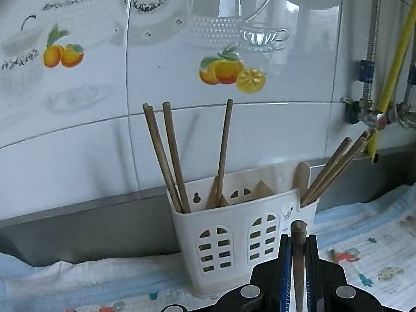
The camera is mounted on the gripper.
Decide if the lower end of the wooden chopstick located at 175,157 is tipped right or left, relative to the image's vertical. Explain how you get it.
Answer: Ends: lower 188,213; upper 166,101
Result: right
